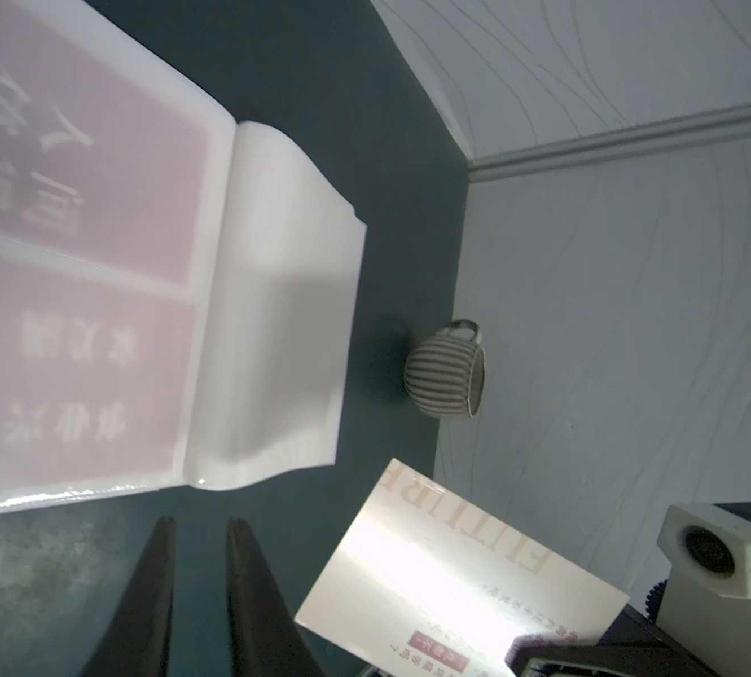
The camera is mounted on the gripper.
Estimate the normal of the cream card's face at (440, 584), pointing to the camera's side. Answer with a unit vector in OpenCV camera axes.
(0.37, 0.23, -0.90)

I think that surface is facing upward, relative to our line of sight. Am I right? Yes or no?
no

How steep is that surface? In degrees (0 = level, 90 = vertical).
43 degrees

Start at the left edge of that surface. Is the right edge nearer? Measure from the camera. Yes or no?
no

